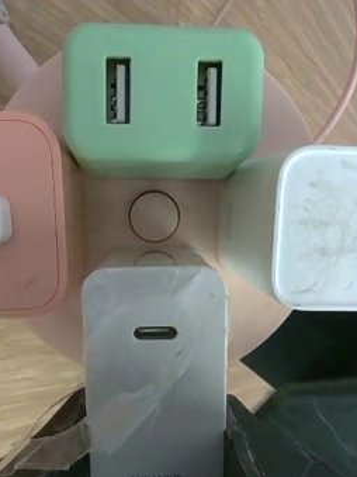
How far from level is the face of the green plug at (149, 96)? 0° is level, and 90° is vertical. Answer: 53 degrees.
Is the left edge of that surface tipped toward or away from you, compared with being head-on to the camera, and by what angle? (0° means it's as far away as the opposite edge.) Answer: Toward by 3 degrees.
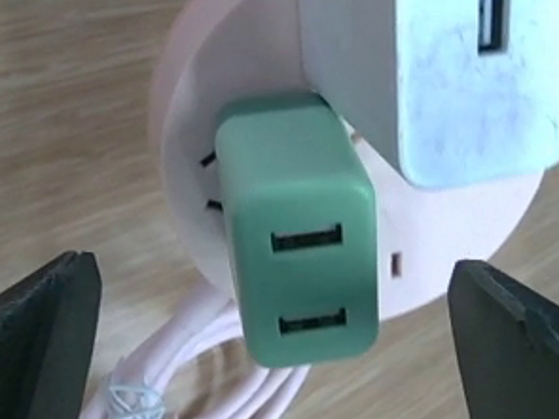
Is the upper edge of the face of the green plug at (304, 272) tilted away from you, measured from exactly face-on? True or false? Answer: False.
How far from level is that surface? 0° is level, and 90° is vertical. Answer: 36 degrees.
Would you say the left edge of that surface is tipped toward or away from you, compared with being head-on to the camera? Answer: Toward.
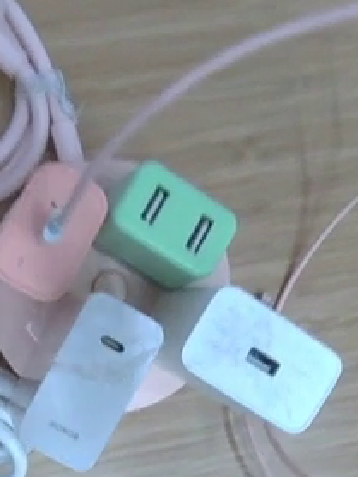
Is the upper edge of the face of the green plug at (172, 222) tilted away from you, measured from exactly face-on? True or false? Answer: True.
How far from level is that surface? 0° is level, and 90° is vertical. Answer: 5 degrees.
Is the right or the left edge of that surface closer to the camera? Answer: Left.
